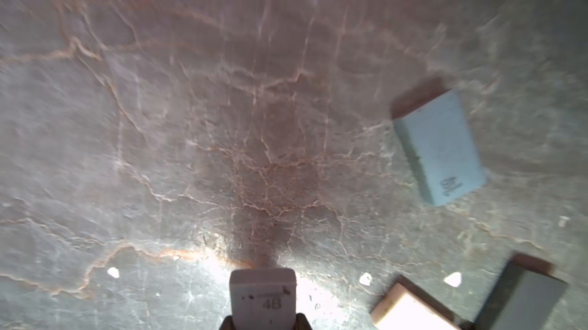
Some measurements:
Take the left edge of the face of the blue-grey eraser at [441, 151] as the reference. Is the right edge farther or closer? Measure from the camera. Farther
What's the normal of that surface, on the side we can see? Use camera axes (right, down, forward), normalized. (0.09, 0.08, -0.99)
